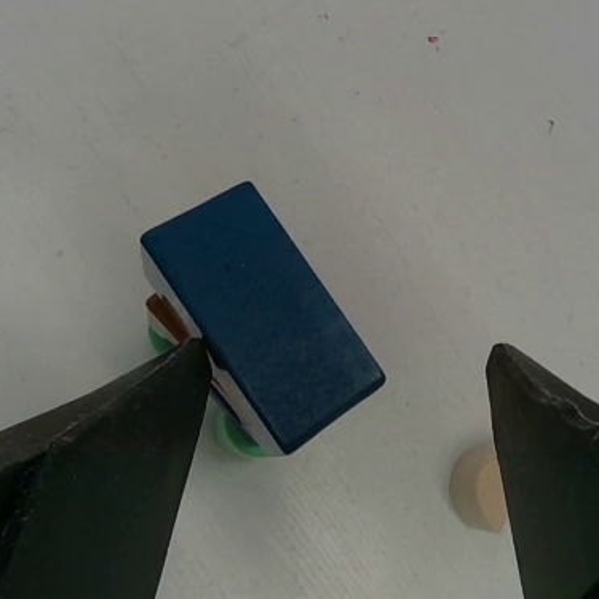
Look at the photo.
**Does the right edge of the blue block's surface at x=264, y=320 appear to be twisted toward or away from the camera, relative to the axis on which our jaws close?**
Away.

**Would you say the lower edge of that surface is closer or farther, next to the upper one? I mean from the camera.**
Closer.

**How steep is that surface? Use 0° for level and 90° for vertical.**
1°.

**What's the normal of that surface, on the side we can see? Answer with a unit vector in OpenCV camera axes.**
[0.18, -0.23, -0.96]

